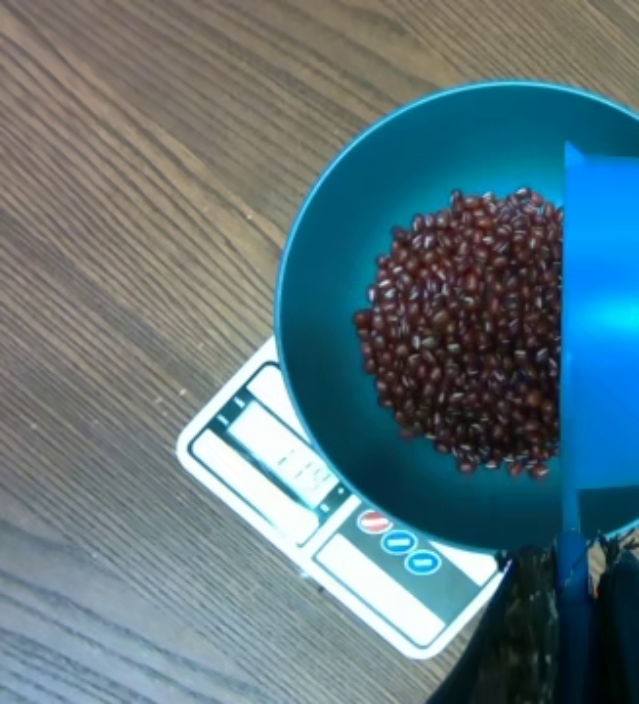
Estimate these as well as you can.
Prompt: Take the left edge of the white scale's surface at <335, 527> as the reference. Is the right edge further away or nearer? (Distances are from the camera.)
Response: nearer

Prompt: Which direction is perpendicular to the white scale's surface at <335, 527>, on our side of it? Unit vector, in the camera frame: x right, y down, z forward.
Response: (-0.31, 0.03, -0.95)

